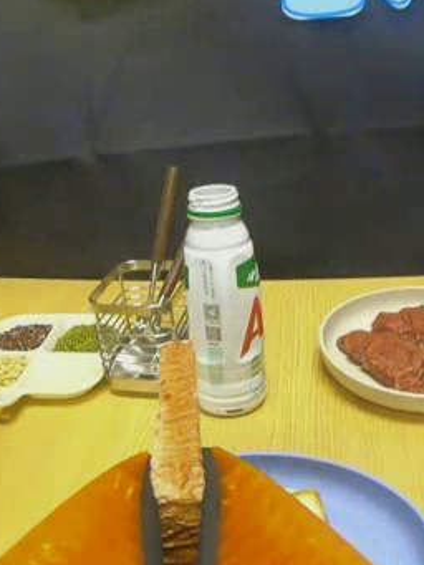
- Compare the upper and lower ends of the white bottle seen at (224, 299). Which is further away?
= lower
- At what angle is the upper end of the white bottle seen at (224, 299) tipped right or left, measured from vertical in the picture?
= left by 7 deg
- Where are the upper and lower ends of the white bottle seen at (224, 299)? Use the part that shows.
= (210, 184) and (237, 414)
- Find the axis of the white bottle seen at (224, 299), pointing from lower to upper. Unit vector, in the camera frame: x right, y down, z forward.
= [-0.11, -0.95, -0.28]
